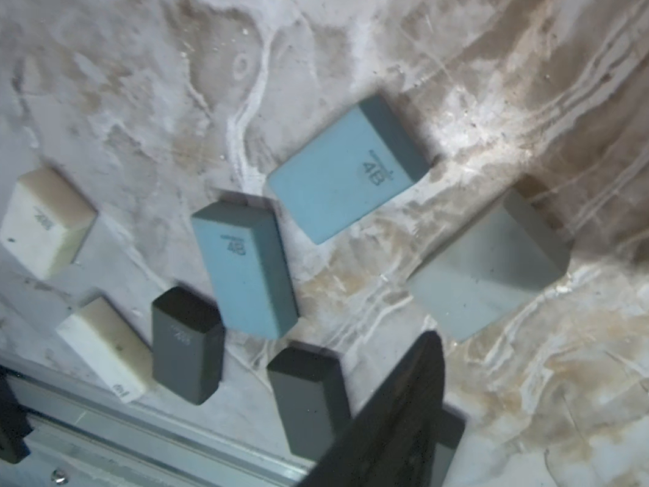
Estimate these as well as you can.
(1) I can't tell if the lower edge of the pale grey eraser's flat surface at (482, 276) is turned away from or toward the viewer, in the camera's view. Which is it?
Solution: Away from the viewer
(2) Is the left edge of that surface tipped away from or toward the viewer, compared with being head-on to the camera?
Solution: Away from the viewer
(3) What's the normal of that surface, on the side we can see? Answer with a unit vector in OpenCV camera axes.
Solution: [-0.63, 0.52, -0.59]
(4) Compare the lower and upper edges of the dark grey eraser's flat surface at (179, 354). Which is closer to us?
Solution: The upper edge
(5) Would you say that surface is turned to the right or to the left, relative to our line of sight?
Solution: To the left
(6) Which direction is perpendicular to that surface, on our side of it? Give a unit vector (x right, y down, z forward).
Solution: [-0.61, 0.51, -0.60]
